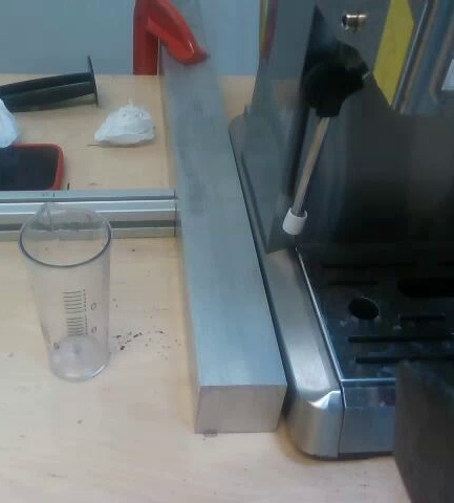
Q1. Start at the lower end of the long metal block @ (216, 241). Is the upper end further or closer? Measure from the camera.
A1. Further.

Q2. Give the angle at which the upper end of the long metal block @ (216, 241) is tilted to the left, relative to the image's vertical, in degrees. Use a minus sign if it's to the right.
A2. 9

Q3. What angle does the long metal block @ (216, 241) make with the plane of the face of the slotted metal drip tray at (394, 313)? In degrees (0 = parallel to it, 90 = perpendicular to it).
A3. 0 deg.

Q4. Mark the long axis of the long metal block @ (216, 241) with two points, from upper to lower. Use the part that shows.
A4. (186, 46) and (247, 433)

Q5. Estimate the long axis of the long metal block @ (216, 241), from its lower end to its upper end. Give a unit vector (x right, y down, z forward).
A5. x=-0.12, y=-0.69, z=0.71

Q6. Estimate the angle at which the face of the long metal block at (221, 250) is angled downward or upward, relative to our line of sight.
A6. Upward by 46 deg.

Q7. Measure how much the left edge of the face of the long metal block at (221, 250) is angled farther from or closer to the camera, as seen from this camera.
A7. Closer to the camera by 5 deg.

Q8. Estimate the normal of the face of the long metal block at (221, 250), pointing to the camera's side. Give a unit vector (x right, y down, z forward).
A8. x=0.06, y=-0.72, z=-0.69

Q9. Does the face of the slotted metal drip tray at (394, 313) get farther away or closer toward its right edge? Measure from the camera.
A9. Farther away.

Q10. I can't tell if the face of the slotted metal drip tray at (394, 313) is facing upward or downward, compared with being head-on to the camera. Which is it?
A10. Upward.

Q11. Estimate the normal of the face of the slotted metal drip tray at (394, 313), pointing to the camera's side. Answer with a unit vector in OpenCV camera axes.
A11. x=0.11, y=-0.72, z=-0.68

